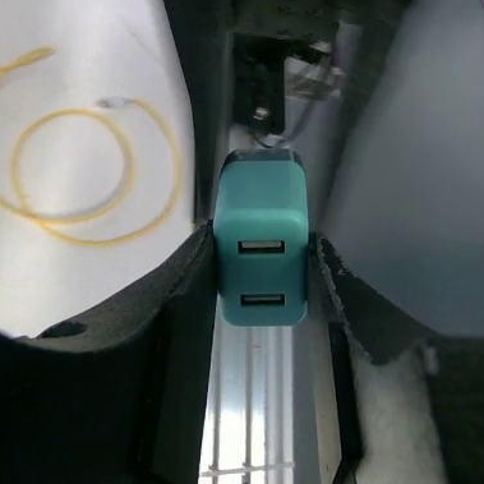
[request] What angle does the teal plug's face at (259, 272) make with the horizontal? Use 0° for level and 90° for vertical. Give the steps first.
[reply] Normal (right, down, forward): (-0.05, 0.56, -0.83)
Up: (0.44, -0.18, -0.88)
Result: 53°.
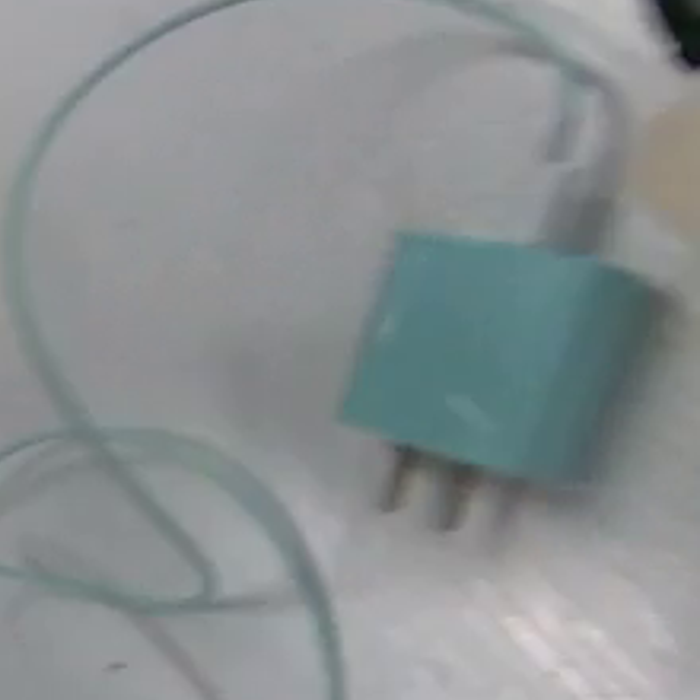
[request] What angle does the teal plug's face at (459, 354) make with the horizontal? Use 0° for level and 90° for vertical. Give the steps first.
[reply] Normal (right, down, forward): (-0.48, -0.16, -0.86)
Up: (-0.48, -0.13, -0.87)
Result: 1°.
